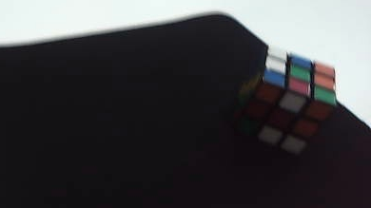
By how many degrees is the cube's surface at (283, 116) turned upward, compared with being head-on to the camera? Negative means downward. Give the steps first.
Normal (right, down, forward): x=-0.17, y=0.59, z=-0.79
Result: -38
